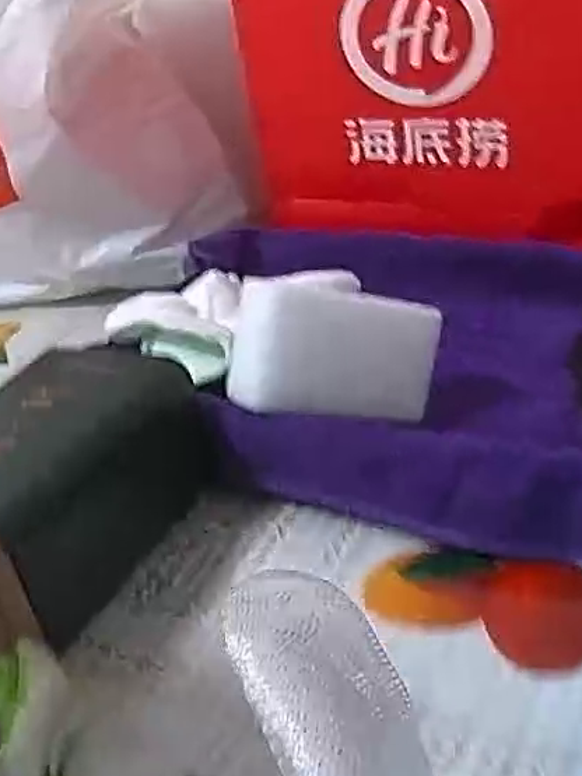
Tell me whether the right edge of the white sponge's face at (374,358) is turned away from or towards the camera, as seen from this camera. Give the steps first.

Normal (right, down, forward): (0.47, 0.16, -0.87)
Result: Away

